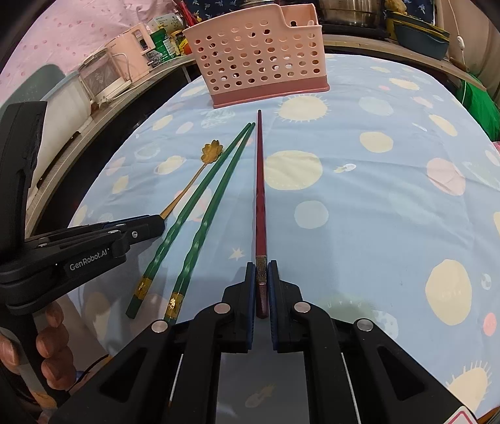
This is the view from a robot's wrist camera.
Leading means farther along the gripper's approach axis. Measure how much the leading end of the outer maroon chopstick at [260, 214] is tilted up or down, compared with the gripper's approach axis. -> up by 41 degrees
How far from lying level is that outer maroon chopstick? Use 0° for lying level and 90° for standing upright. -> 1 degree
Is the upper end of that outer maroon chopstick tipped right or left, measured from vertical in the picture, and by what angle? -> left by 1 degree
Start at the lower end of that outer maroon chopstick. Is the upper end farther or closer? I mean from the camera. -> farther
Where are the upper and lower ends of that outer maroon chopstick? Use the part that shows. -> [259, 110] and [262, 318]
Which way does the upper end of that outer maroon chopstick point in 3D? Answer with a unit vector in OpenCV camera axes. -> [0.02, -0.81, 0.59]
